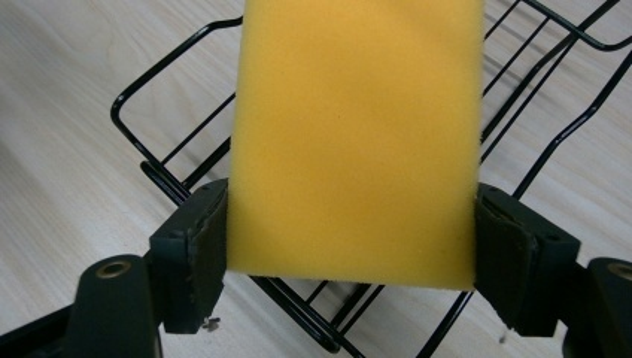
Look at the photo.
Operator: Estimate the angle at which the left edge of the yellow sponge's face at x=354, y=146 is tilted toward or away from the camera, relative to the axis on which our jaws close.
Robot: Away by 3 degrees
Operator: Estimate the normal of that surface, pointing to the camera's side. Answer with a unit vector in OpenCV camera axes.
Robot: x=-0.05, y=-0.04, z=-1.00
